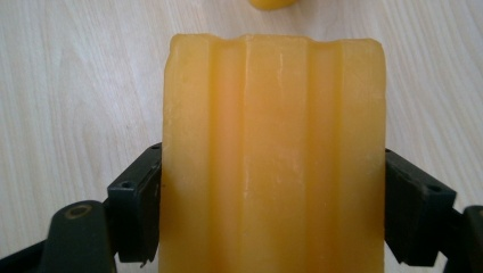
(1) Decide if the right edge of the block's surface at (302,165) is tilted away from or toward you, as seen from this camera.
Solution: away
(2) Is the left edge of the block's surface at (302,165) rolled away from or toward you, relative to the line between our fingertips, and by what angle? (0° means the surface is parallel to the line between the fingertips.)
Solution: 4° toward
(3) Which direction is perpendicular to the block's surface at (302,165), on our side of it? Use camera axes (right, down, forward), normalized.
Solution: x=0.08, y=0.00, z=-1.00
